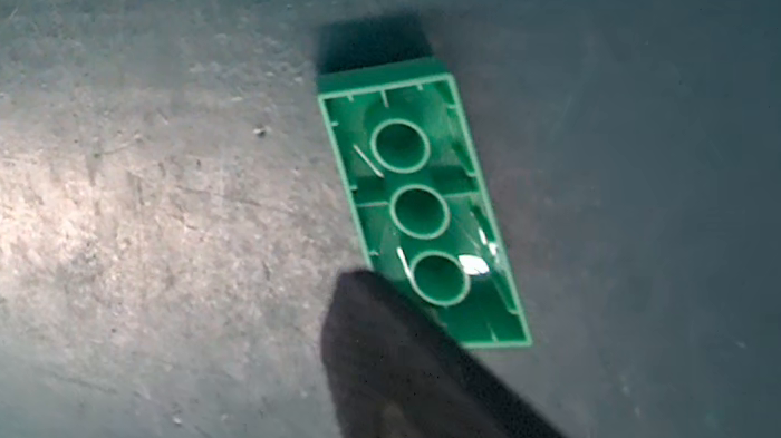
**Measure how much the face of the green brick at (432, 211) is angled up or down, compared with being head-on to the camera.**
Down by 18°.

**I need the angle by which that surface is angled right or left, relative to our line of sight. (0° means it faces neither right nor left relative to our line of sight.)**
Right by 7°.

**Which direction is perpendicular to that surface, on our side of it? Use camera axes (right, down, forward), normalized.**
x=0.07, y=0.32, z=-0.94

